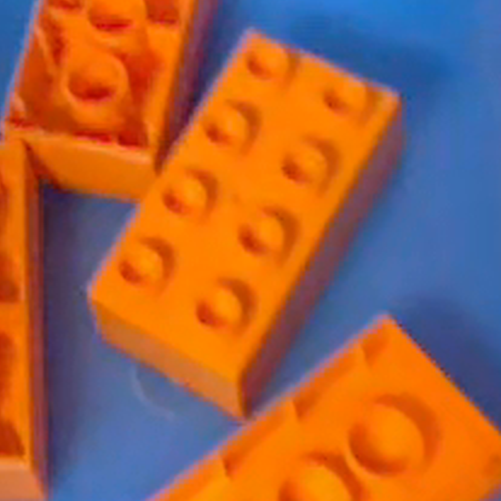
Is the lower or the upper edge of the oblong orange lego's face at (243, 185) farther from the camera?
The upper edge
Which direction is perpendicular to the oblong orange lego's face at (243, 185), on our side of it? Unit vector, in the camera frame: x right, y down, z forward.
(-0.02, -0.41, -0.91)
